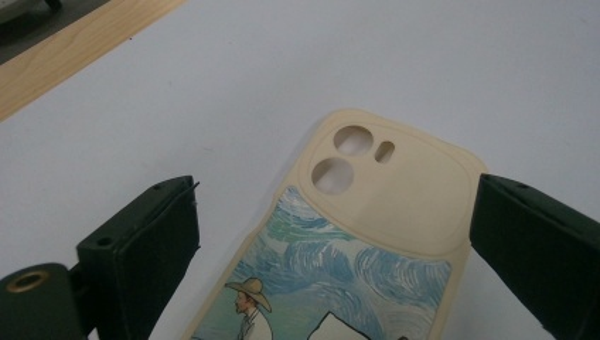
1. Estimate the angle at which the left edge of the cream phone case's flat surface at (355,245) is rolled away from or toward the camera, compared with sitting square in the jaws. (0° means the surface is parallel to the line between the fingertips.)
Away by 5 degrees
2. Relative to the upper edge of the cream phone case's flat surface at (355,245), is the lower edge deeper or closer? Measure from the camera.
Closer
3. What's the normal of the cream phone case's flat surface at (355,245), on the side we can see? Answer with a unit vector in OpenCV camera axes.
[-0.09, -0.47, -0.88]
